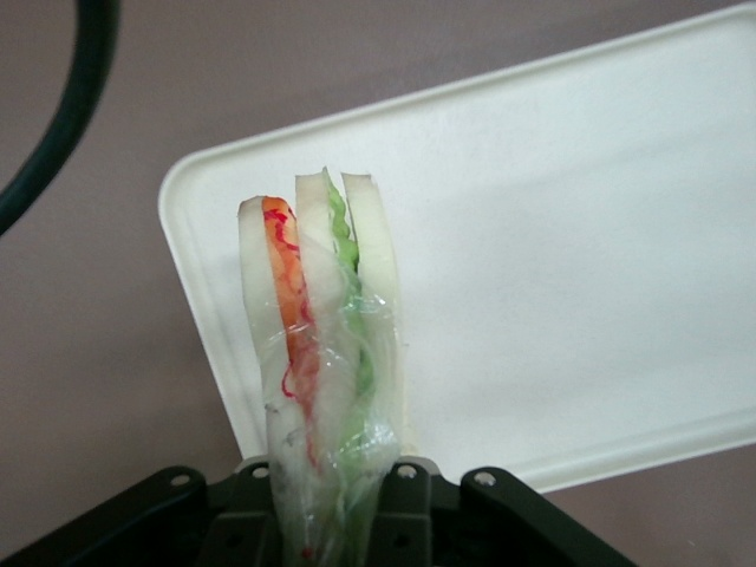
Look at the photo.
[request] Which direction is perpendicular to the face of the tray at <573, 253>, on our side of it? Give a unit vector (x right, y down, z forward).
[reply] [0.01, 0.17, -0.98]
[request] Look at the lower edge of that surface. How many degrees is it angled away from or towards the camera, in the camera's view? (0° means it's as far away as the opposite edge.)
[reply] 7° away.
